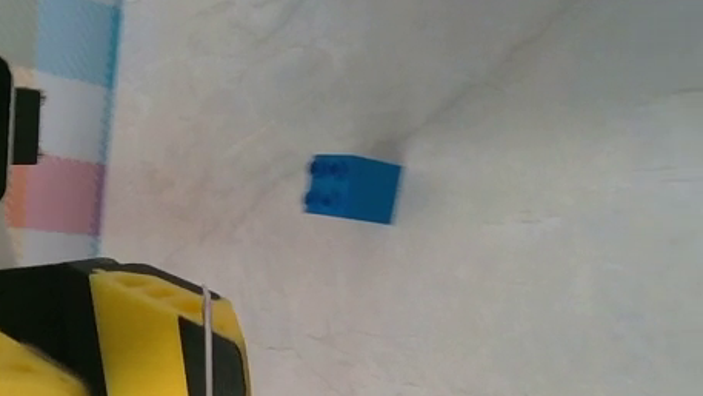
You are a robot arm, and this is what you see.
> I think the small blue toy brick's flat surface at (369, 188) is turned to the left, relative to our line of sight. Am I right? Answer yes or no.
no
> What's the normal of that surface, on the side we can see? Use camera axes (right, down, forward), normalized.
(0.68, 0.10, -0.72)
